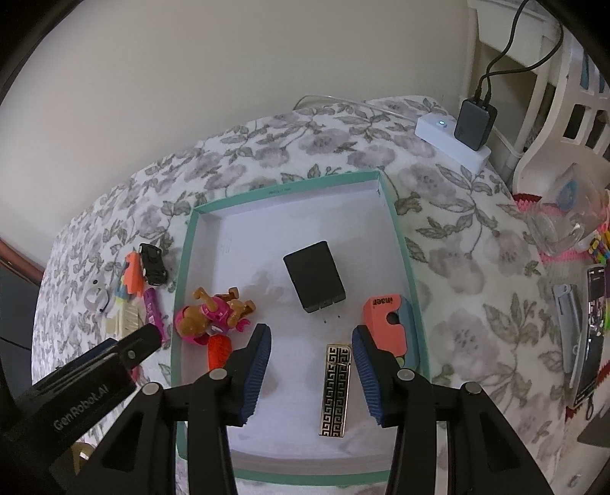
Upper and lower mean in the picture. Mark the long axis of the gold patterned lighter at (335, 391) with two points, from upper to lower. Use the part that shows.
(339, 344) and (330, 437)
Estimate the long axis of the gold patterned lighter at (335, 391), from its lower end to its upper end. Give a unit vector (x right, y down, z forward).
(0.10, -0.89, 0.45)
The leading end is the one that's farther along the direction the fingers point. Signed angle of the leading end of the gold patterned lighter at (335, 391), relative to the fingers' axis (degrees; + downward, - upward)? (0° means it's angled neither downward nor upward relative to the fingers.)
-54
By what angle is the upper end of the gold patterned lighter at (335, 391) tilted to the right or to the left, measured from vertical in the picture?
to the right by 6 deg
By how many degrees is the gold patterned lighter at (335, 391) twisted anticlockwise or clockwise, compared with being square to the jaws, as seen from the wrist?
clockwise by 7 deg
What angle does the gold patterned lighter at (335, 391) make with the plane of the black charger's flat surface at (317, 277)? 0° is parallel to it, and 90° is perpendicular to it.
4 deg
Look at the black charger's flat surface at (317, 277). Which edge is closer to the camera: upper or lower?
the lower edge
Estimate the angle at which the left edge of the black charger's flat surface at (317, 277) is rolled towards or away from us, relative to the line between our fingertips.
away from us by 7 deg
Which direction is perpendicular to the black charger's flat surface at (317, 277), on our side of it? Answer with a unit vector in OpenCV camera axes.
(-0.14, -0.39, -0.91)
